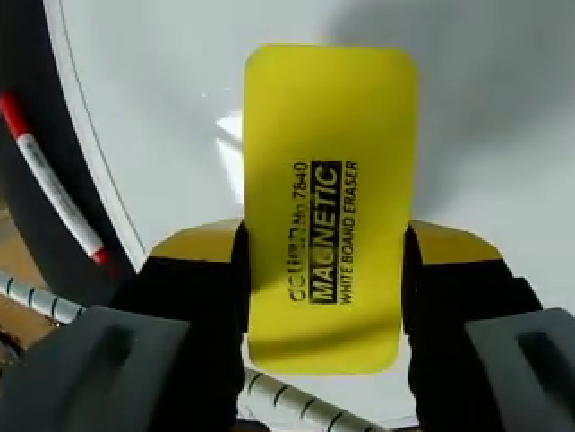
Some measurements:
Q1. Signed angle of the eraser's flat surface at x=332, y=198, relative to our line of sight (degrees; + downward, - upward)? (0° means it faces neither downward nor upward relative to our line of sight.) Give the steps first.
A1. Normal (right, down, forward): (-0.10, 0.27, -0.96)
Result: 13

